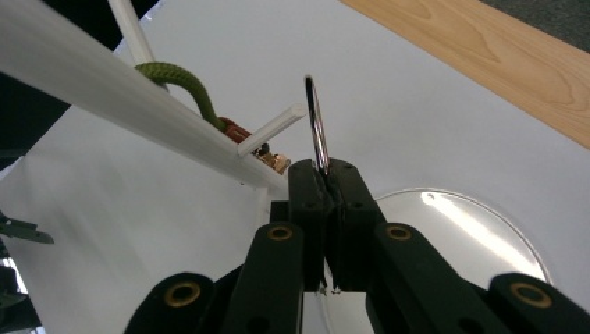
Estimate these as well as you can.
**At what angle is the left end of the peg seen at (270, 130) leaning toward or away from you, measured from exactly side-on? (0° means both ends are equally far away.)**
43° away from me

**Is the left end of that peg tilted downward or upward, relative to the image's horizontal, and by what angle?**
35° downward

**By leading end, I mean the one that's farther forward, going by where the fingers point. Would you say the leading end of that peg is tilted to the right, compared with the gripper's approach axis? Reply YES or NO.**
NO

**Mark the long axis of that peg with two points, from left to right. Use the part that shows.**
(237, 153) and (302, 107)

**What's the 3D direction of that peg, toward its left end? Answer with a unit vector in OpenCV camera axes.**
[-0.66, 0.35, 0.67]

